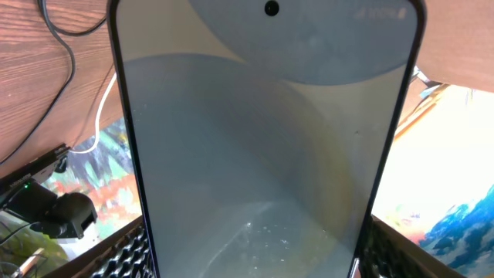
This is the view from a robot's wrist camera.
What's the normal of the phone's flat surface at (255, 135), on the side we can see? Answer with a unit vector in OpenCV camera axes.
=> (-0.02, 0.36, -0.93)
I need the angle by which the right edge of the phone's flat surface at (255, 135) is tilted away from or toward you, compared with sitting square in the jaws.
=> Toward by 1 degree
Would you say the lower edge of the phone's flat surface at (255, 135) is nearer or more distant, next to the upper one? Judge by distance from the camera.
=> More distant
